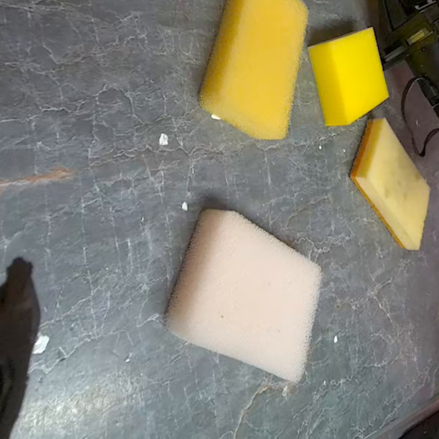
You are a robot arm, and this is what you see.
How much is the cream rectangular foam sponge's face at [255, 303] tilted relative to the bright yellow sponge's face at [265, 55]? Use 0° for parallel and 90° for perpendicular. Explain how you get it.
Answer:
Normal (right, down, forward): (0.62, 0.09, -0.78)
Other normal: (0.63, 0.09, -0.77)
Result: 1 degree
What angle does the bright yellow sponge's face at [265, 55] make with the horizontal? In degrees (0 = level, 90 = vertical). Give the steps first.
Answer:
Normal (right, down, forward): (0.63, 0.09, -0.77)
Up: (0.66, 0.09, -0.75)
Result: 2 degrees
